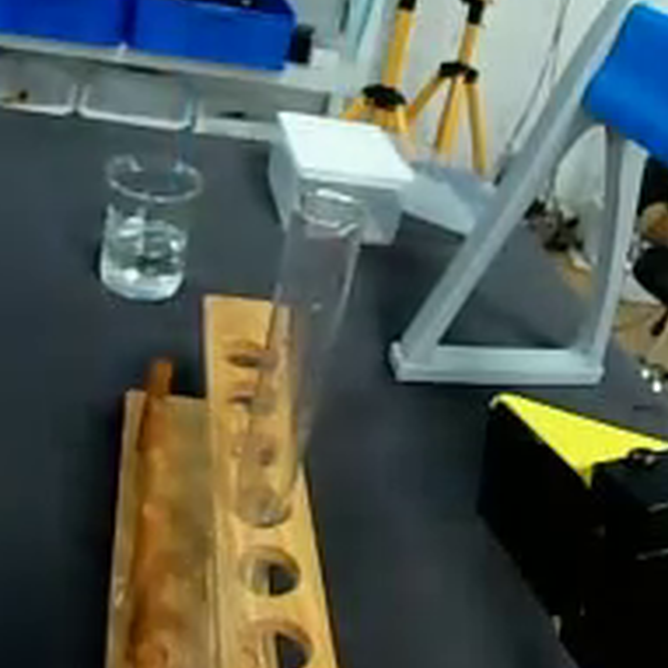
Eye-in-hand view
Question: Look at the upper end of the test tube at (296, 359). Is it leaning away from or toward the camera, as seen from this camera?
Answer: toward

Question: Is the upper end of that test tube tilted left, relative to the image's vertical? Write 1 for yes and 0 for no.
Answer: 0

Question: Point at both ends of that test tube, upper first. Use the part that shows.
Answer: (333, 191) and (255, 525)

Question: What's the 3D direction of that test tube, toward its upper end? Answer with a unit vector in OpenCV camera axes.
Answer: [0.20, -0.78, -0.59]

